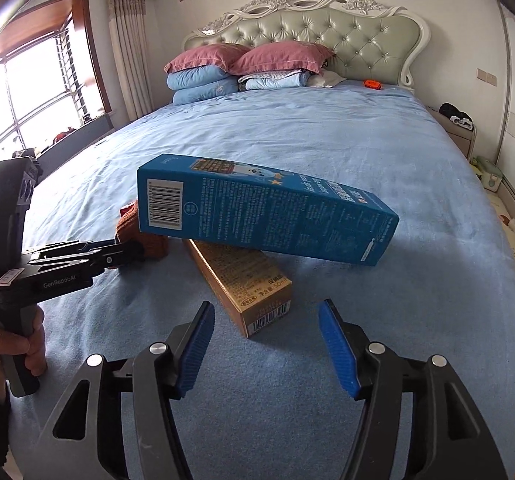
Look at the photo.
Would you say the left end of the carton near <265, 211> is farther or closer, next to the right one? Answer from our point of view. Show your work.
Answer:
Ends: left <134, 191>; right <394, 240>
Axis, right to left (right, down, forward): [-0.98, -0.17, -0.12]
Result: Closer.
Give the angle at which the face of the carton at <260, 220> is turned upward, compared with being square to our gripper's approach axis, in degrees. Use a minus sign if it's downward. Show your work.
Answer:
Normal (right, down, forward): [0.03, 0.50, -0.87]
Fingers: [0.03, -0.22, 0.98]
Result: -17
